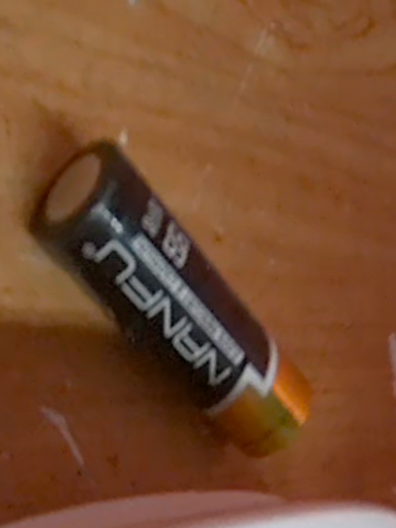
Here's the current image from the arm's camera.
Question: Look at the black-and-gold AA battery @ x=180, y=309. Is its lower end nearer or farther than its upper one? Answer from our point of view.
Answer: Farther.

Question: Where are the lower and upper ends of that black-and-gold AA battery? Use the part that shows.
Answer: x=291, y=441 and x=62, y=169

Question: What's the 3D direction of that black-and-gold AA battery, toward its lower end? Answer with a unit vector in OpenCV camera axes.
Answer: (0.58, 0.64, 0.50)

